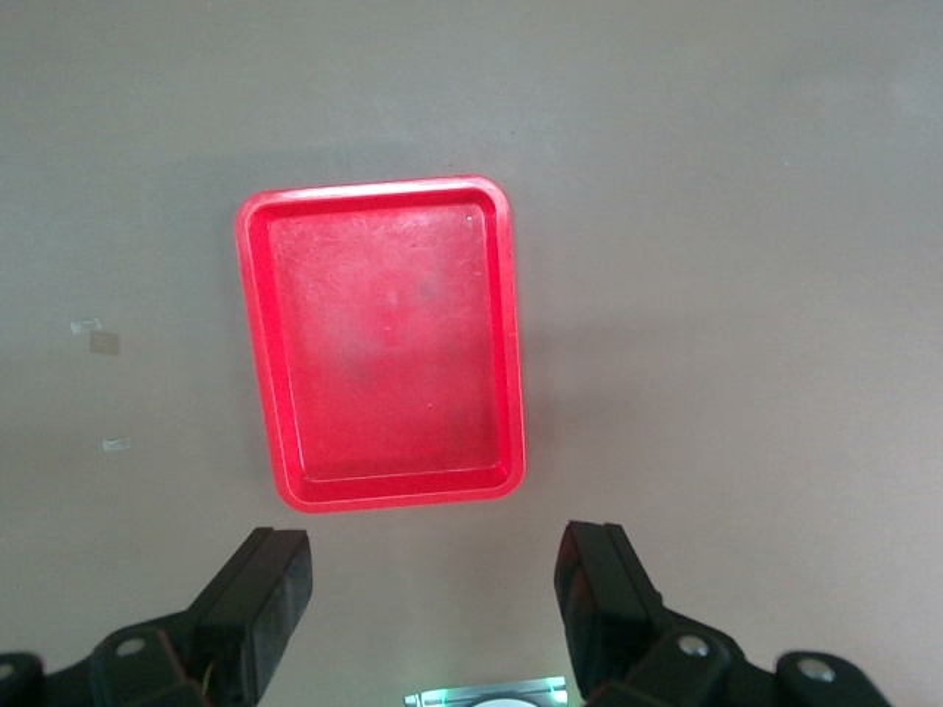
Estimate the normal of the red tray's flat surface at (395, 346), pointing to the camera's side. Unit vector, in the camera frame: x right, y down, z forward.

x=0.02, y=0.21, z=-0.98

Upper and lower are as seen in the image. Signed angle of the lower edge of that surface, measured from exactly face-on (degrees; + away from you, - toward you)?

12

